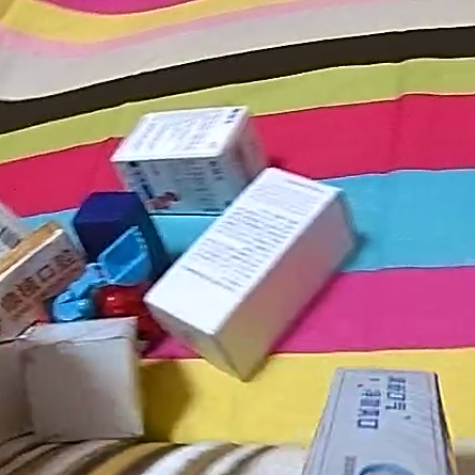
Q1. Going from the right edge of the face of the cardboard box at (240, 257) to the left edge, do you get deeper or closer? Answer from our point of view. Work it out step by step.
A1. Normal (right, down, forward): (-0.35, -0.67, -0.66)
Result: deeper

